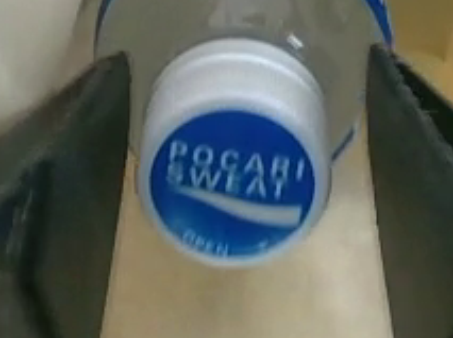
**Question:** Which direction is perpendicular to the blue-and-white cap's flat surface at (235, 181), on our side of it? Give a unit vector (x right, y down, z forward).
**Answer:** x=-0.05, y=0.43, z=-0.90

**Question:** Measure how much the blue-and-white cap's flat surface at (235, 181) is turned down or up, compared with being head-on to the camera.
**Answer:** Down by 26°.

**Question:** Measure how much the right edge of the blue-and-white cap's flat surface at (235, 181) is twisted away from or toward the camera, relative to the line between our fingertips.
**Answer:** Toward by 1°.

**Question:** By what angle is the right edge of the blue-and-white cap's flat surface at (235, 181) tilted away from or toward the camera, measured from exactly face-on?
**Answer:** Toward by 3°.

